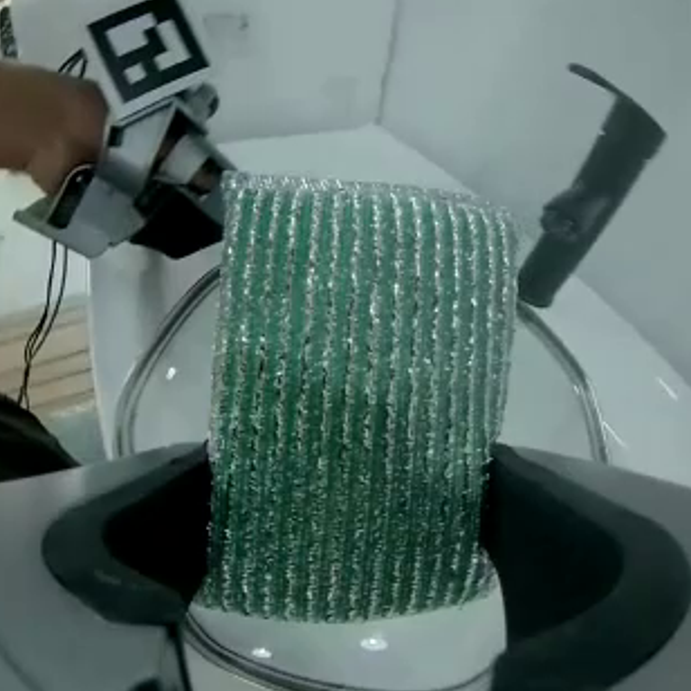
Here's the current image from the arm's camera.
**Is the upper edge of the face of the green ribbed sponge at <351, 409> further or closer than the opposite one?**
Closer.

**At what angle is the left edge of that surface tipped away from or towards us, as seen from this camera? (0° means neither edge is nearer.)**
Towards by 5°.

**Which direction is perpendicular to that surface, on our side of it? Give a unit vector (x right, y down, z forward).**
[0.07, 0.07, -0.99]

